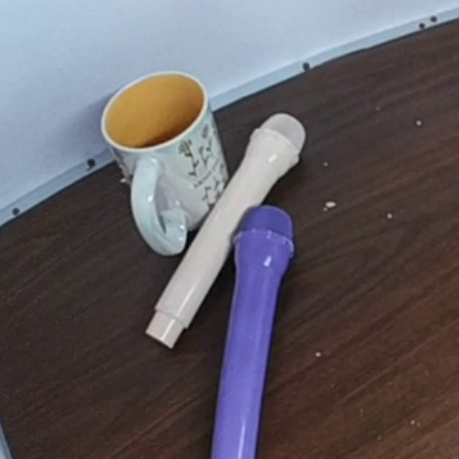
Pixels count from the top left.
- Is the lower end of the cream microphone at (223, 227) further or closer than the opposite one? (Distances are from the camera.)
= closer
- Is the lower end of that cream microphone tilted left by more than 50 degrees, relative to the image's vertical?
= nope
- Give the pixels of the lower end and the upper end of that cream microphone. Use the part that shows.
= (159, 341) and (294, 117)
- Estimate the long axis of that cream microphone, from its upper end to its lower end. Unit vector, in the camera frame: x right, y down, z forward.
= x=-0.49, y=0.80, z=-0.34
